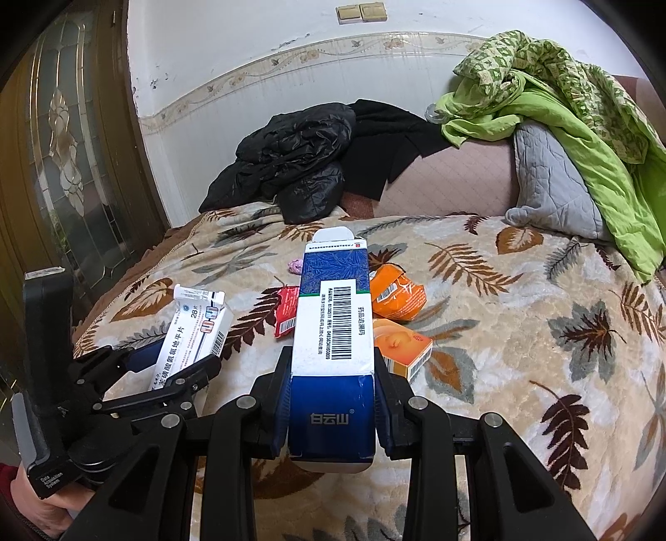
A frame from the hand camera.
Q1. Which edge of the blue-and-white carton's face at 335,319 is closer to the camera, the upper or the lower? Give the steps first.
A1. Normal (right, down, forward): (-0.12, -0.64, -0.76)
Result: Lower

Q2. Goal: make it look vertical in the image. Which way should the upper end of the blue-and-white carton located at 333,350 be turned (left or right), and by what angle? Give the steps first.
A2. Ends: upper 336,226; lower 329,472
Result: Turn it left by 2 deg

